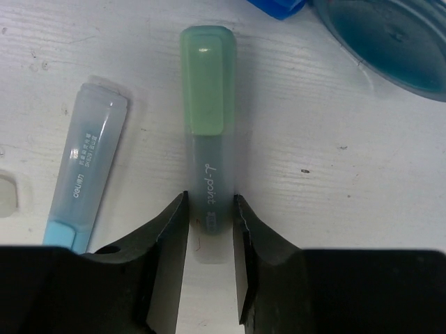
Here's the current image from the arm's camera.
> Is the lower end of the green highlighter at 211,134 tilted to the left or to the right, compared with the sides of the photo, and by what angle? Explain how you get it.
Ends: lower 214,234; upper 207,26
Result: 2° right
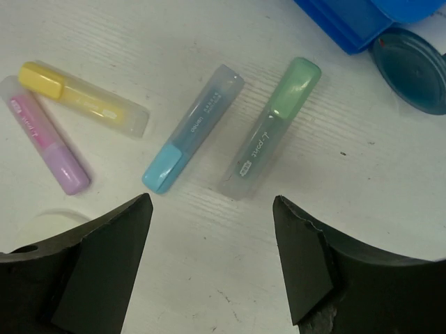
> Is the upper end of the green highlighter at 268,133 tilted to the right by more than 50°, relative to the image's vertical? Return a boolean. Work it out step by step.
Ends: upper 309,61; lower 230,198
Result: false
